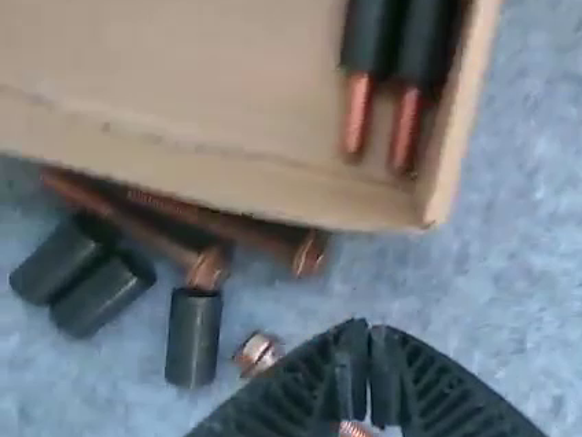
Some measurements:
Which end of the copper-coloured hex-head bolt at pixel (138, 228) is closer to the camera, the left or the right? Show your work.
Ends: left (42, 171); right (225, 279)
Axis, right to left (right, down, forward): x=-0.84, y=-0.51, z=0.20
Result: Right.
